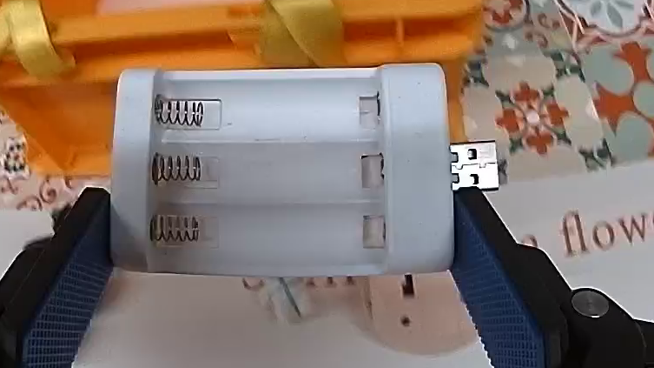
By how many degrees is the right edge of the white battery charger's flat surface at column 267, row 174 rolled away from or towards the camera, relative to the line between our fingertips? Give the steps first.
Normal (right, down, forward): [0.05, -0.08, -1.00]
Line between the fingertips: [1.00, -0.01, 0.09]
Result: 2° towards
